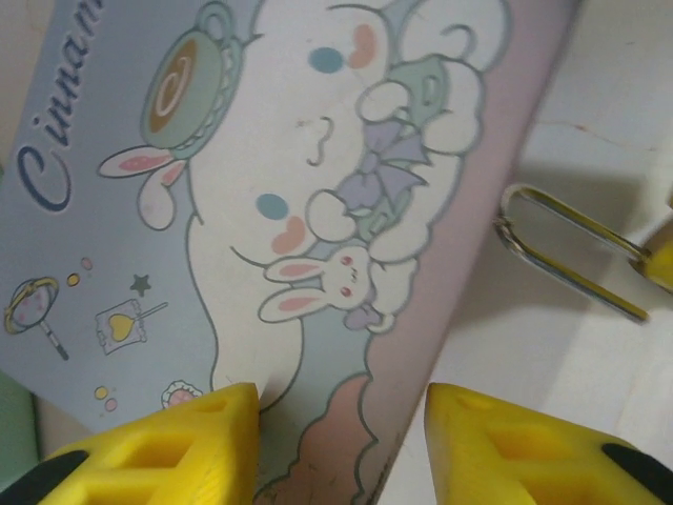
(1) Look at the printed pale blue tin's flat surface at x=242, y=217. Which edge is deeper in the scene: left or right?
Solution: the left edge
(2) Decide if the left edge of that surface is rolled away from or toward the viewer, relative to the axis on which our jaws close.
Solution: away from the viewer
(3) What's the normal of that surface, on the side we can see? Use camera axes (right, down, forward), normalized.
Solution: [-0.36, -0.02, -0.93]
